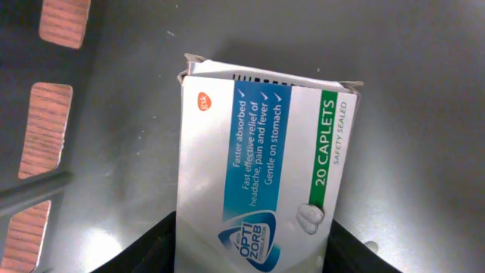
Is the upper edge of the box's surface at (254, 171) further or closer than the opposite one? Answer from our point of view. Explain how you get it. Normal (right, down, forward): x=-0.05, y=0.08, z=-1.00
Result: Closer.
